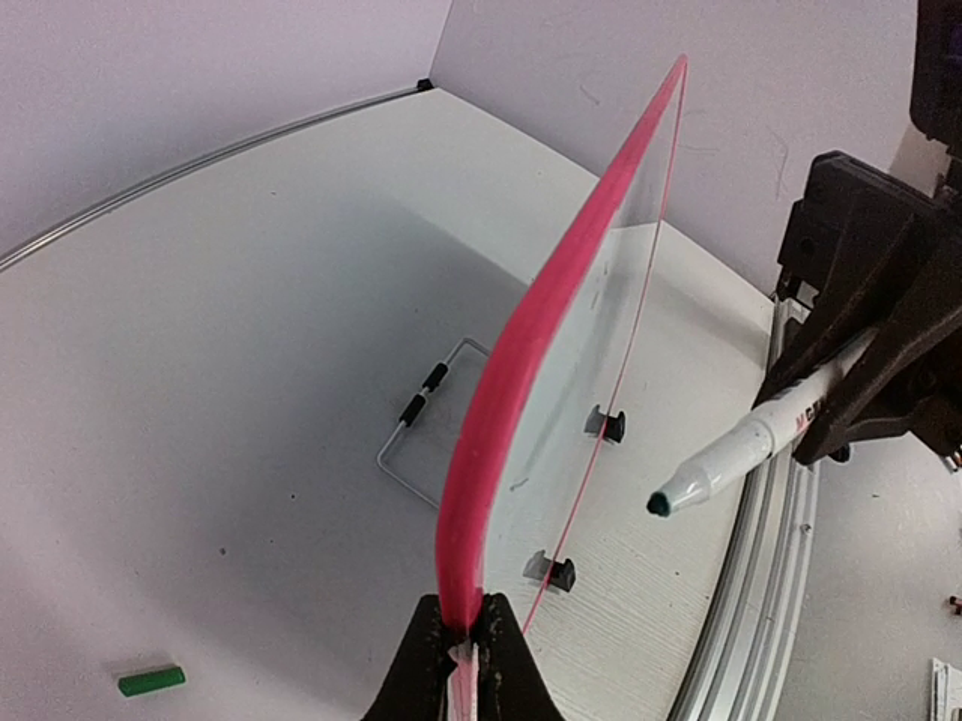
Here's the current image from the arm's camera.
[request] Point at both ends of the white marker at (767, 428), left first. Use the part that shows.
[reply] (652, 515) and (875, 331)
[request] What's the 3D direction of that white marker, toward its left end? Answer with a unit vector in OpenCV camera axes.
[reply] x=-0.85, y=0.32, z=-0.41
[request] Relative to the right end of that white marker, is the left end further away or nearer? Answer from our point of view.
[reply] nearer
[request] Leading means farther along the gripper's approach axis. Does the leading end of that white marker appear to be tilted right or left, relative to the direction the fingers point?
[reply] right
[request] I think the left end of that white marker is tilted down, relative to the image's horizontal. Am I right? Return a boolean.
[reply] true
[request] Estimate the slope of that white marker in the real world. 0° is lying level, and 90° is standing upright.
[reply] 8 degrees
